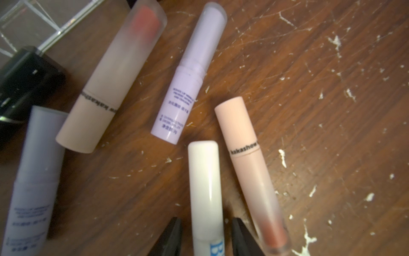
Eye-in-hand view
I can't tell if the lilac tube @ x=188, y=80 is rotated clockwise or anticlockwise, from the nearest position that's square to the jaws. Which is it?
Clockwise.
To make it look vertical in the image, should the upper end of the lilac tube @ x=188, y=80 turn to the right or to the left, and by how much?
Turn it left by 24°.
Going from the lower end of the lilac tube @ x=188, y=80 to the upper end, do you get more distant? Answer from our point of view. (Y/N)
Y
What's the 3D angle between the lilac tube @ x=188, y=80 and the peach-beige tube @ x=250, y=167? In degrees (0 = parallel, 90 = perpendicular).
44°.
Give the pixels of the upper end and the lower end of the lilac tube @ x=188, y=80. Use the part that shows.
x=221, y=6 and x=162, y=139
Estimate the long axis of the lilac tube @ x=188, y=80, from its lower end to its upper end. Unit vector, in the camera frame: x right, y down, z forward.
x=0.42, y=-0.90, z=0.11
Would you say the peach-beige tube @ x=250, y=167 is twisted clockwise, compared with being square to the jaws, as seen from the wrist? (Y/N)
N
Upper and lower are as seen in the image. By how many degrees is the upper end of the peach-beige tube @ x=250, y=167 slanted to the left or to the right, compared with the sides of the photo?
Left by 18°.
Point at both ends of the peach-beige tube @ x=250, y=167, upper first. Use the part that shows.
x=228, y=99 and x=278, y=254
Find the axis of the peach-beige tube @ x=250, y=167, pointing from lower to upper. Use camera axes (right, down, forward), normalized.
x=-0.33, y=-0.94, z=0.03
